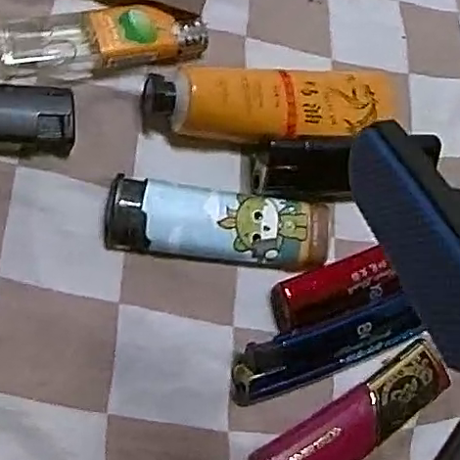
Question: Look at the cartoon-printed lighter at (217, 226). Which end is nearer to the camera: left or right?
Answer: The left end

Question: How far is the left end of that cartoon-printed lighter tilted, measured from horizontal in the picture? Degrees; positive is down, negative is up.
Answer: -7

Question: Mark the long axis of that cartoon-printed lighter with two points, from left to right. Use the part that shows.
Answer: (105, 208) and (330, 238)

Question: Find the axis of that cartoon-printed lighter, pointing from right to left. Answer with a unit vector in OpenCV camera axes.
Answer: [-0.92, -0.14, -0.38]

